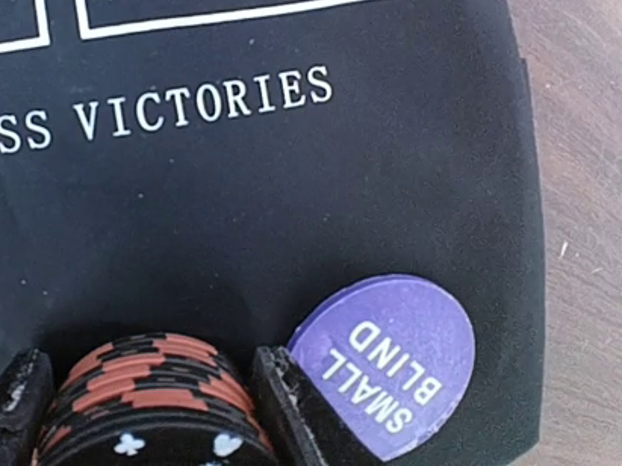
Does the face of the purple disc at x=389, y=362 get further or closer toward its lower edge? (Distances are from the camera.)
Further.
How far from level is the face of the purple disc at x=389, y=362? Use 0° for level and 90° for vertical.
7 degrees.
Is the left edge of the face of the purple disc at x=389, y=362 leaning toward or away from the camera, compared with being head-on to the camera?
Toward the camera.
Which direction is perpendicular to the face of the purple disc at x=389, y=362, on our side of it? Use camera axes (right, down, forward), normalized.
x=0.30, y=0.11, z=-0.95
